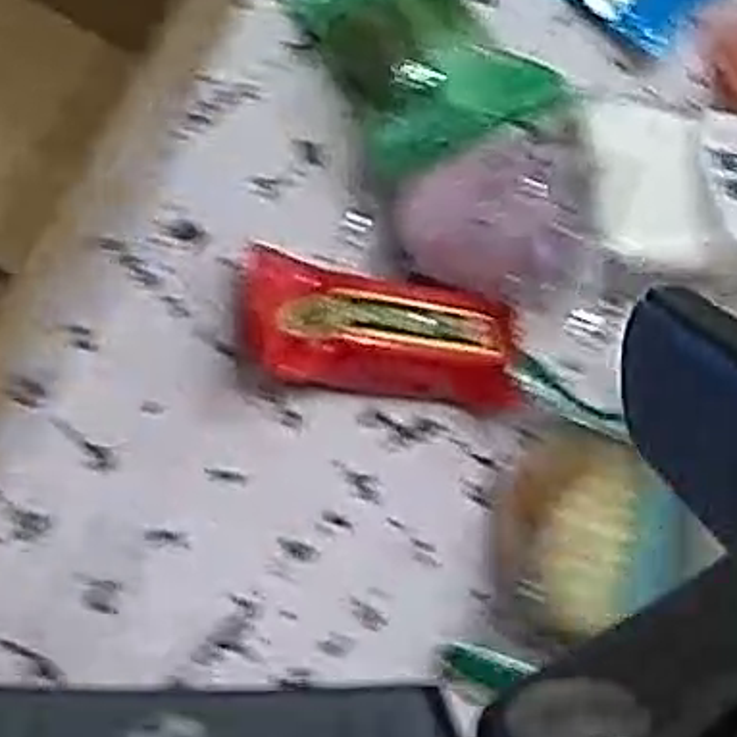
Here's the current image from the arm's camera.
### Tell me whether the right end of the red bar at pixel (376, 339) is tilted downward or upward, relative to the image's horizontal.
Down

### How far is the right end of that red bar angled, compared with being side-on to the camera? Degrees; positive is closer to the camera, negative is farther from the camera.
-19

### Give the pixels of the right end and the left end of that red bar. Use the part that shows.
(524, 368) and (228, 307)

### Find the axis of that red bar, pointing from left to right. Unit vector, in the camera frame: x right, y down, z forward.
x=0.93, y=0.19, z=0.33

